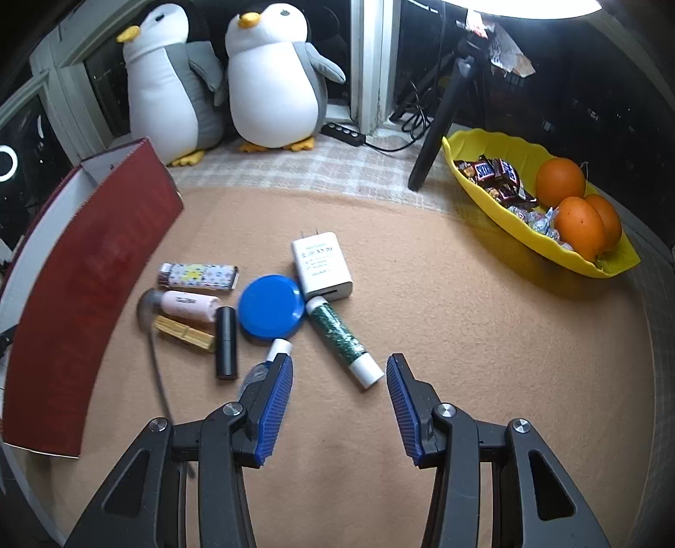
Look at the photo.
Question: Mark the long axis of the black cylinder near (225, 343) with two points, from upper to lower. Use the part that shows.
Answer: (226, 306) and (226, 380)

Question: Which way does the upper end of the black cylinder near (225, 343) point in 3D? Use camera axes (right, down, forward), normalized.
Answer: [-0.15, -0.84, 0.52]

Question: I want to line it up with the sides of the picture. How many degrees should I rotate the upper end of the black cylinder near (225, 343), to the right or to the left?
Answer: 0 degrees.

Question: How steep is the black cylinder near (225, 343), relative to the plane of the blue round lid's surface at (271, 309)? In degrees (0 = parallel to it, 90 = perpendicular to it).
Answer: 2 degrees.

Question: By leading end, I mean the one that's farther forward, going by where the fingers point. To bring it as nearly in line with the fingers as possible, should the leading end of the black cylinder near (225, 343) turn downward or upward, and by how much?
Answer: Turn it down by 47 degrees.

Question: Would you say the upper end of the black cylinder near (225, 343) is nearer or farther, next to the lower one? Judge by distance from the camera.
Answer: Farther.

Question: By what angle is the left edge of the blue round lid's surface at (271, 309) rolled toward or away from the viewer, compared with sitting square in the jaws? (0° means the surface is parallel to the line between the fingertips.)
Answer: Away by 1 degree.

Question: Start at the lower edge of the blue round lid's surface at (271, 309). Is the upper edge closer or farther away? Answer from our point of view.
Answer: Farther away.

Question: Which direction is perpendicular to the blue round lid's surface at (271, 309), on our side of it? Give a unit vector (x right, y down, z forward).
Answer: [-0.03, -0.50, -0.87]

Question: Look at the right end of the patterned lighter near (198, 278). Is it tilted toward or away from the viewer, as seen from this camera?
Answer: Toward.

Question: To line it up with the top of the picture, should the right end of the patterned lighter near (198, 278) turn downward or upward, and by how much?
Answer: Turn it up by 2 degrees.

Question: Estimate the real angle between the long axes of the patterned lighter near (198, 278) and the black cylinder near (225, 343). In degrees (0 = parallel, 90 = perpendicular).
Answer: 77 degrees.

